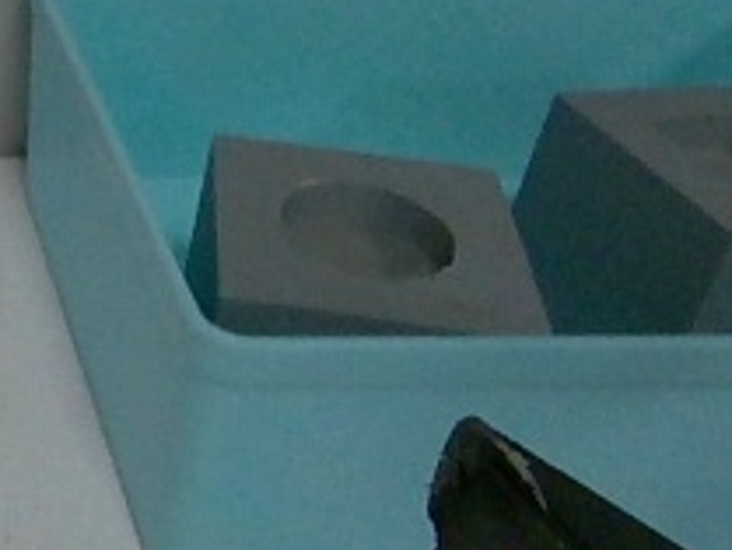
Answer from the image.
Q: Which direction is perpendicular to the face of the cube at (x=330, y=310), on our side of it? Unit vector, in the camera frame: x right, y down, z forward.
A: x=0.24, y=-0.79, z=-0.57
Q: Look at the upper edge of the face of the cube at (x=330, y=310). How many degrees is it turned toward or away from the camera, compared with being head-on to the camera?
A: 52 deg away from the camera
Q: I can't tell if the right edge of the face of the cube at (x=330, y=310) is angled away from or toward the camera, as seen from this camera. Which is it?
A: away from the camera
